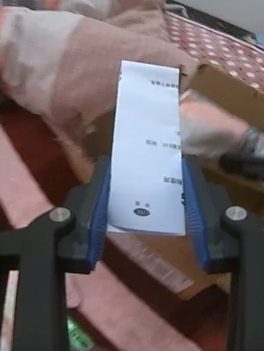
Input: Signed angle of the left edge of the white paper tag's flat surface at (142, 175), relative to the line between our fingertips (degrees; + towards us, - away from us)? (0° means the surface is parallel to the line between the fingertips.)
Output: 10
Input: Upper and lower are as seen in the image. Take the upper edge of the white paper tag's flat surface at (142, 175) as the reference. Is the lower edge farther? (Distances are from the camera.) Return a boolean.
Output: false
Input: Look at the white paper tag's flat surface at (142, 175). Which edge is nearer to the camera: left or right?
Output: left
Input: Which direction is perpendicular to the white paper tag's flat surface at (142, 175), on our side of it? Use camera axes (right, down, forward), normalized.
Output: (0.15, -0.39, -0.91)
